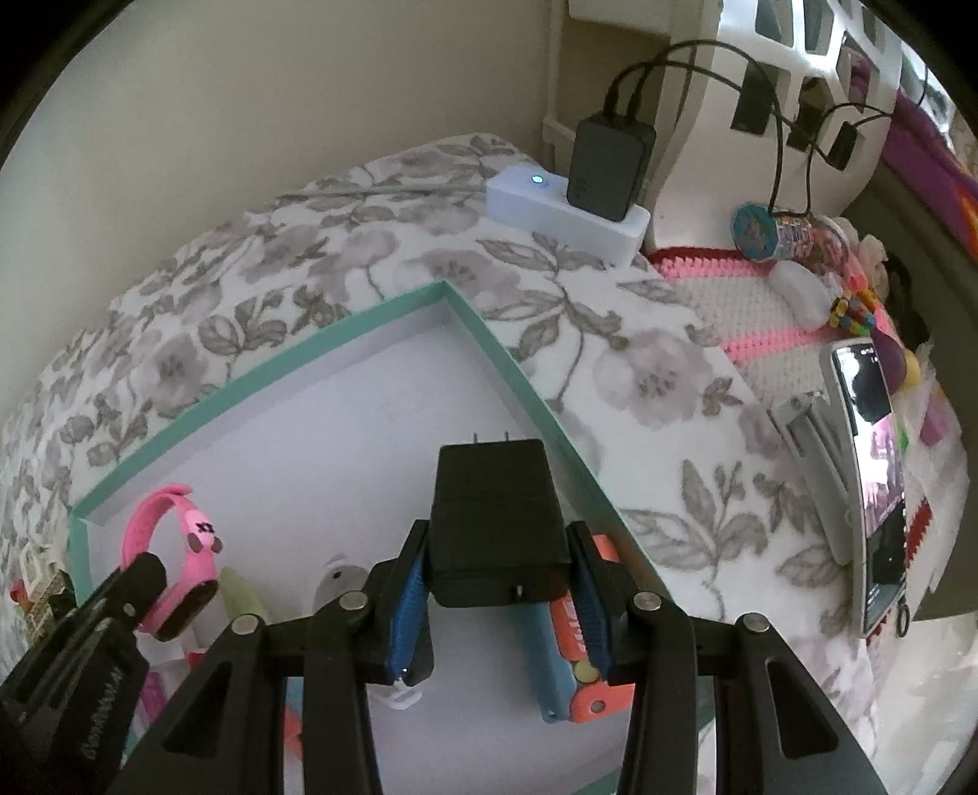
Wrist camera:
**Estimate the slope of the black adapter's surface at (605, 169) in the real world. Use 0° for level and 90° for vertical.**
87°

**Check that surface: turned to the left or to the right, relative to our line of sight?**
Left

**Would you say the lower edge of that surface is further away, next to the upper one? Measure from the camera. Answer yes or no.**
Yes

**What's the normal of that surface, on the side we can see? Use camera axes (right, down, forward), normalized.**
(-0.49, 0.78, -0.39)

